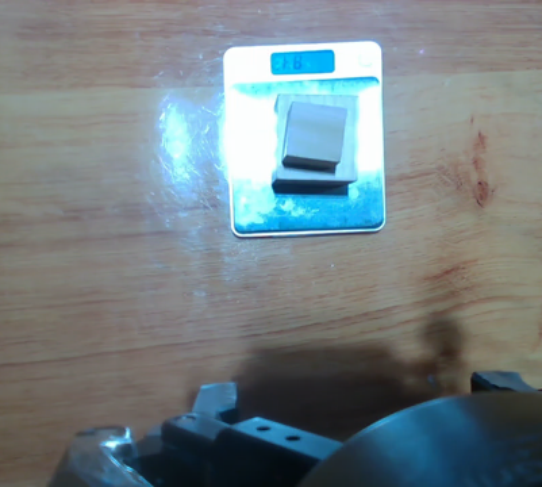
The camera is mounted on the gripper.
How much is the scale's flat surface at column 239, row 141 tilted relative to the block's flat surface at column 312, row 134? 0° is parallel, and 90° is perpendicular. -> 2°.
